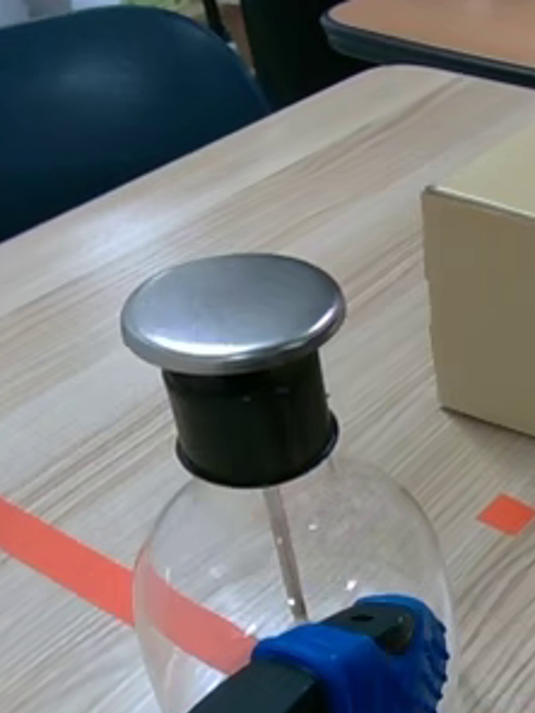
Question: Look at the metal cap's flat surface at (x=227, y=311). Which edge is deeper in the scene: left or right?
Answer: left

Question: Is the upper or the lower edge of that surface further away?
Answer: upper

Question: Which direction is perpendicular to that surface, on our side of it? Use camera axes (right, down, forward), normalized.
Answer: [-0.12, -0.83, -0.54]

